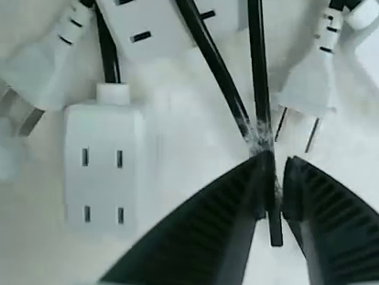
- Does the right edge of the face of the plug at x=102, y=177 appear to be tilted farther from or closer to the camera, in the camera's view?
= closer
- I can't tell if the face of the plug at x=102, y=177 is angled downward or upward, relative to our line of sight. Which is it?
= down
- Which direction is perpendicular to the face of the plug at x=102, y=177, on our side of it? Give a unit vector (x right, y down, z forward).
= (-0.17, 0.23, -0.96)
